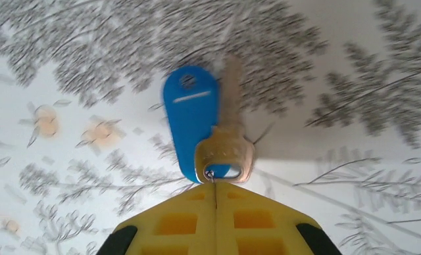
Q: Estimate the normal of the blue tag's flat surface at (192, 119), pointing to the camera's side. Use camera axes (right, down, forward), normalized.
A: (-0.11, 0.31, -0.95)
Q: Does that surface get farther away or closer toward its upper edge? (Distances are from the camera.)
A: Closer
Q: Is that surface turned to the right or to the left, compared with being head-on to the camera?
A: Left
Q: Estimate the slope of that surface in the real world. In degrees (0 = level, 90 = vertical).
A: 5 deg
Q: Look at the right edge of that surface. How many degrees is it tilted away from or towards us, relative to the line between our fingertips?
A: 6 deg towards
